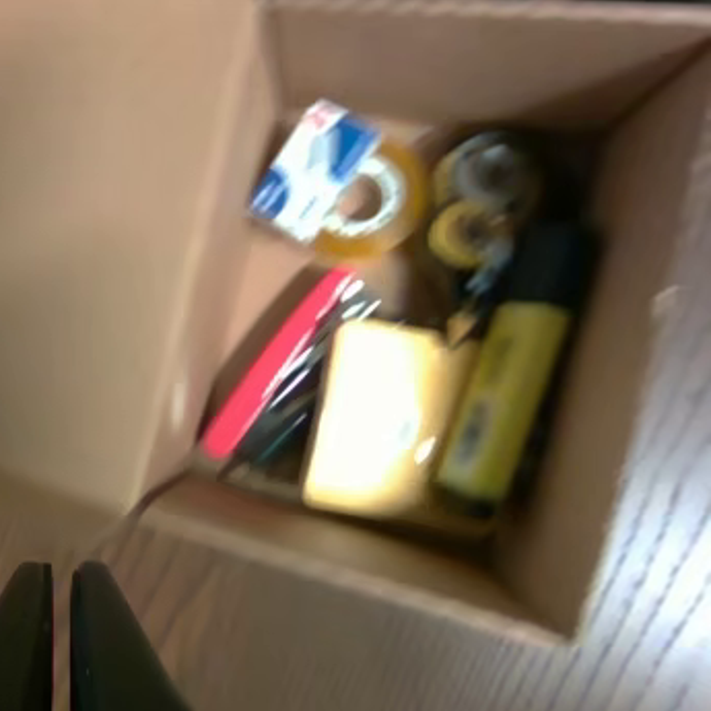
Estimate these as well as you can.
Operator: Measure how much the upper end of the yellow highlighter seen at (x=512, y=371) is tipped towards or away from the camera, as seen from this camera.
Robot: Away by 5°
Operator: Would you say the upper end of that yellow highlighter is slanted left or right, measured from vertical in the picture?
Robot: Right
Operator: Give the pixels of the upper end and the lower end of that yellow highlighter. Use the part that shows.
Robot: (x=565, y=223) and (x=462, y=510)
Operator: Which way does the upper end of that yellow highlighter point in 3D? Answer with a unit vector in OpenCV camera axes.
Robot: x=0.30, y=-0.95, z=0.05
